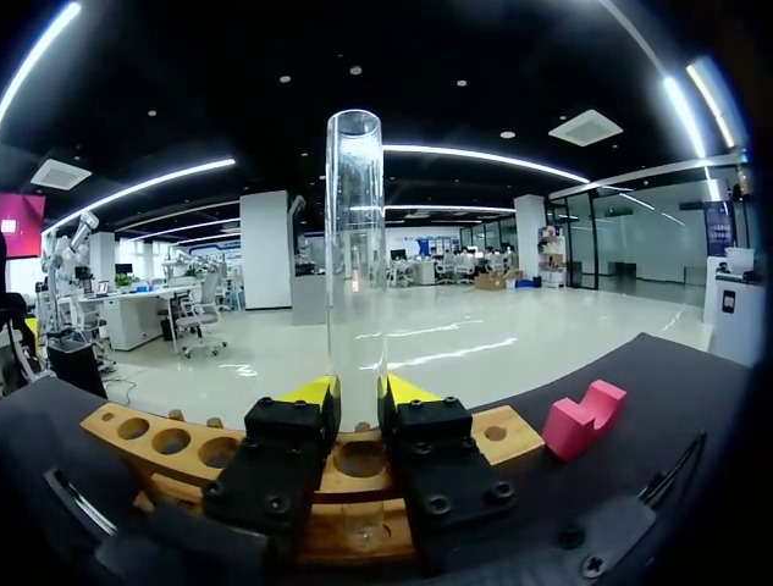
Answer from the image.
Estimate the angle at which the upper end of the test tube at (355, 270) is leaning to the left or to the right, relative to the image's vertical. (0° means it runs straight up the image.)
0°.
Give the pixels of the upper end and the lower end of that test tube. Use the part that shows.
(356, 110) and (356, 431)
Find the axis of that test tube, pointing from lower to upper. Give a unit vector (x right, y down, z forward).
[0.00, -1.00, -0.01]
